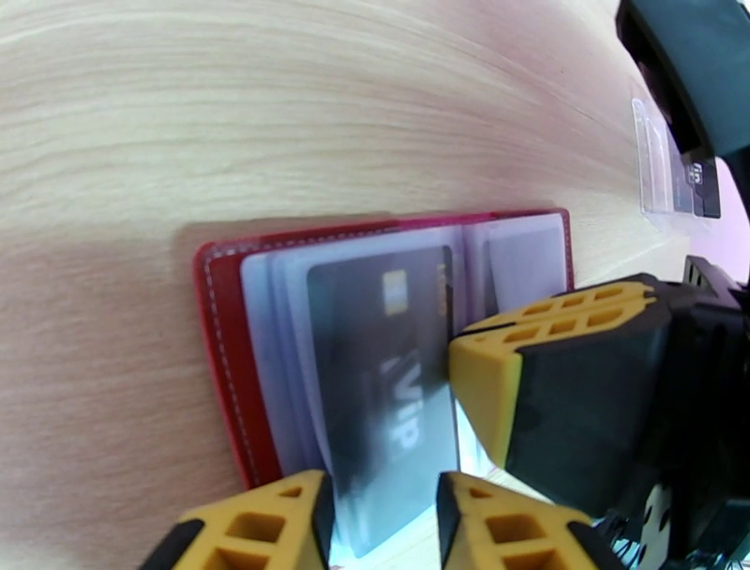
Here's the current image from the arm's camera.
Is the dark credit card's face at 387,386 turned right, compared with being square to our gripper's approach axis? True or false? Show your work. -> Normal (right, down, forward): (0.62, 0.04, -0.78)
Fingers: (0.00, -0.44, 0.90)
Result: True
